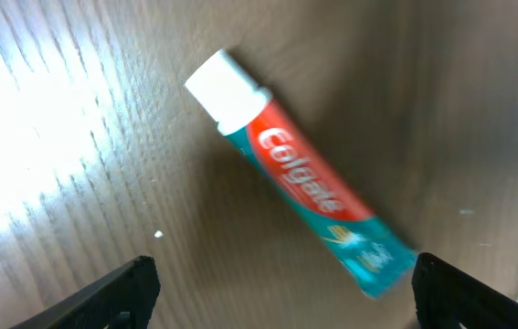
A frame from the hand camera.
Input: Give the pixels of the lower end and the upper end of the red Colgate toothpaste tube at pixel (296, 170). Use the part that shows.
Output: (396, 281) and (201, 65)
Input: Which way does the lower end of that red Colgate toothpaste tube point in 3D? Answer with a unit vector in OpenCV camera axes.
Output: x=0.65, y=0.67, z=0.36
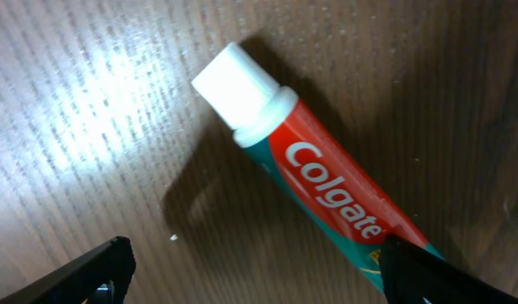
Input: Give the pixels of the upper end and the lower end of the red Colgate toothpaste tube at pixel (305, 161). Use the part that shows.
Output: (213, 60) and (410, 279)
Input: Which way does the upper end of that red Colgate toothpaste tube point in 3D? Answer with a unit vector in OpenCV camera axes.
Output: x=-0.66, y=-0.70, z=-0.28
